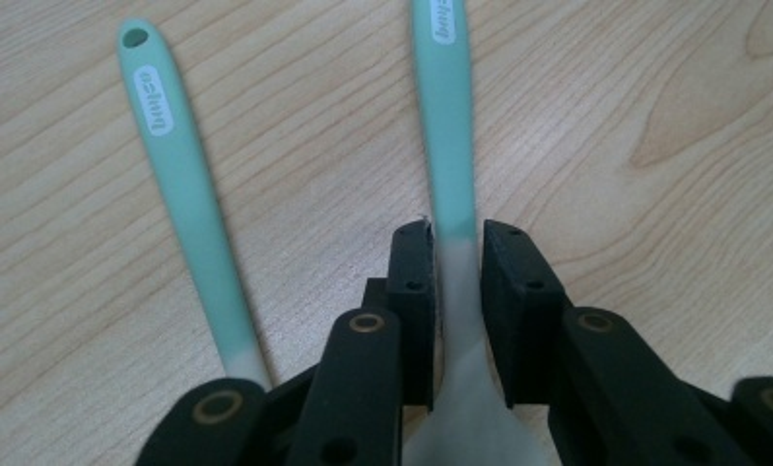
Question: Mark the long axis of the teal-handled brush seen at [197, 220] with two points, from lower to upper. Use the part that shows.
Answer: [255, 394] and [132, 20]

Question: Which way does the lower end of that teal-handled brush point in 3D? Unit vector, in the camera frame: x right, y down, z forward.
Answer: (0.38, 0.89, -0.23)

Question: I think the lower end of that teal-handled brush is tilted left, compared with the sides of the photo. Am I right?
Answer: no

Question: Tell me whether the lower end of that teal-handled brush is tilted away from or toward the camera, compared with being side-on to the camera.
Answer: toward the camera

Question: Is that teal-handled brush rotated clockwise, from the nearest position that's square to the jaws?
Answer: no

